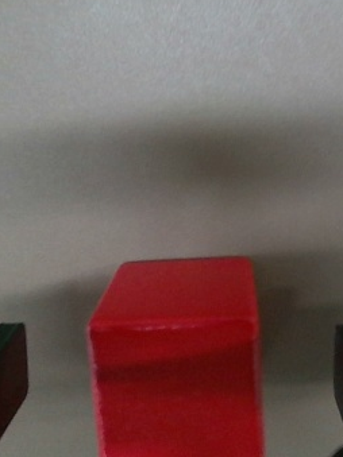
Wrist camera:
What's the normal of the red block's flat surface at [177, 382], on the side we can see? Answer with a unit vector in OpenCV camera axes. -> x=-0.08, y=0.29, z=-0.95
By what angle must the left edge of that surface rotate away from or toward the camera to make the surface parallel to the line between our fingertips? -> 0°
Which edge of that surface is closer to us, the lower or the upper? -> Upper
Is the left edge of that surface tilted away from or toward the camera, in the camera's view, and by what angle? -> 4° away
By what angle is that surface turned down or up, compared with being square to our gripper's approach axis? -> 2° down
